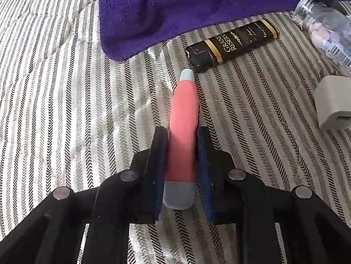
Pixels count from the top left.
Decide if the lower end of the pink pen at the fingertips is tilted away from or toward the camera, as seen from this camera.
toward
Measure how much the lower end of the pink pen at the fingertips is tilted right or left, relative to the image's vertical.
4° left
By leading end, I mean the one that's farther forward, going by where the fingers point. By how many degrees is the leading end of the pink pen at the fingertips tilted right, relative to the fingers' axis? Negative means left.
4
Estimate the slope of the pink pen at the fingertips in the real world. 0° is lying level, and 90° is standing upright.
5°
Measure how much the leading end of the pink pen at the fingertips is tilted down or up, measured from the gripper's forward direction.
37° up
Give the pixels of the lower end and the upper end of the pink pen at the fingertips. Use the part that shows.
<177, 209> and <186, 68>
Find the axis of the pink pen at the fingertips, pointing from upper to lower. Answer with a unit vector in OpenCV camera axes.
[-0.07, 0.91, -0.40]
